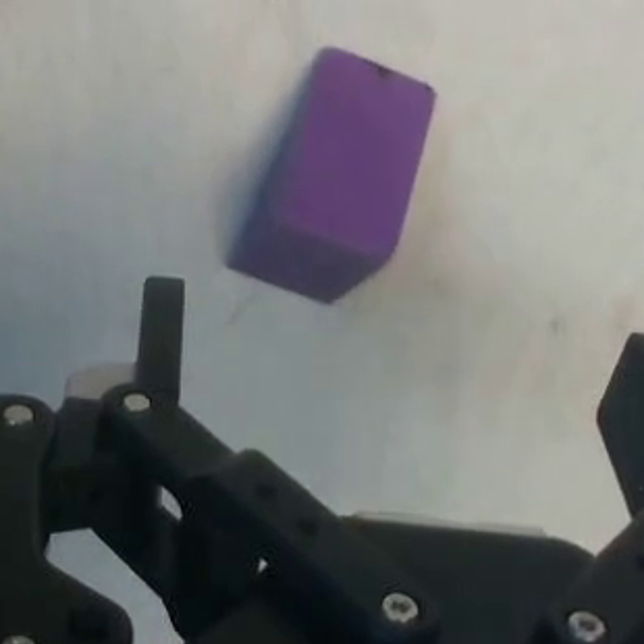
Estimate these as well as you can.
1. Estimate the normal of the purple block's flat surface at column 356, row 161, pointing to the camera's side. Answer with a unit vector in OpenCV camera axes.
(0.26, -0.18, -0.95)
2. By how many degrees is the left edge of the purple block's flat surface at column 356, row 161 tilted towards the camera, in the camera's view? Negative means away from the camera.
17
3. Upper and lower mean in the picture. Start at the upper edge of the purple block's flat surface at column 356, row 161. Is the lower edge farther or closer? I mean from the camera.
Closer.
